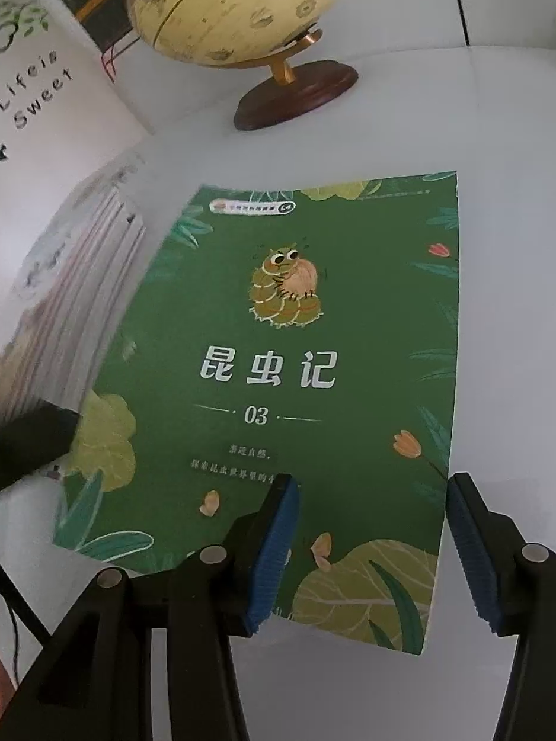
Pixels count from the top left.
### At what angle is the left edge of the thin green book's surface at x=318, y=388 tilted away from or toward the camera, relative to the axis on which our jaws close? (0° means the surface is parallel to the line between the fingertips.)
10 deg away

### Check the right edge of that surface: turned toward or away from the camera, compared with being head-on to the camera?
toward

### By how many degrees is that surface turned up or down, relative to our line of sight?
23 deg up

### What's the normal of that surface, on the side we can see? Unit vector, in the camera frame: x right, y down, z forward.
(-0.39, -0.42, -0.82)

